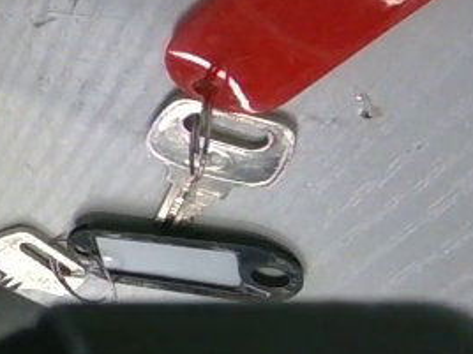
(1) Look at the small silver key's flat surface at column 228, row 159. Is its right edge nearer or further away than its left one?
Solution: Nearer
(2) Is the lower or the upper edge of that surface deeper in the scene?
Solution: Lower
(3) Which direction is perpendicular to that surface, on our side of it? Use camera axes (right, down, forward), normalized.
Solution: (-0.13, 0.74, -0.66)
